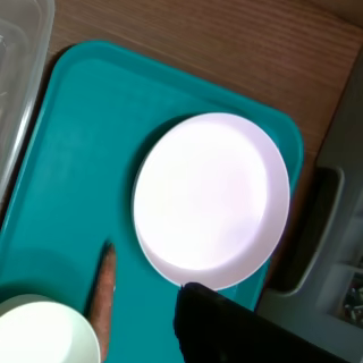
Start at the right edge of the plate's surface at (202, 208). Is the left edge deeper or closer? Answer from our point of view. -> closer
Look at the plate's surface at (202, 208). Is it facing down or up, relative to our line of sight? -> down
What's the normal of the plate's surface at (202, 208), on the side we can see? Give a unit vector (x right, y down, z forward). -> [0.58, 0.11, -0.80]
